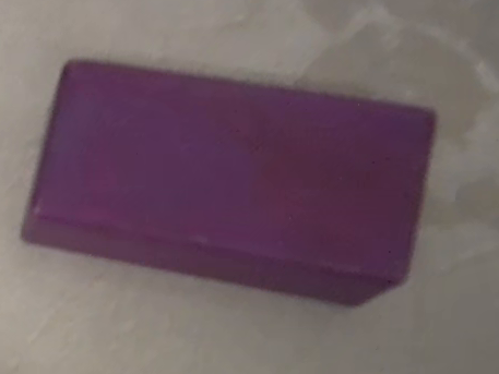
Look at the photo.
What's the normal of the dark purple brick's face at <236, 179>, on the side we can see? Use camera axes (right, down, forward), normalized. x=0.35, y=-0.36, z=-0.86
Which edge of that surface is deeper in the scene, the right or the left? right
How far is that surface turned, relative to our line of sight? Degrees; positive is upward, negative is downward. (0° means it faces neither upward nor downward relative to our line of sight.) 23
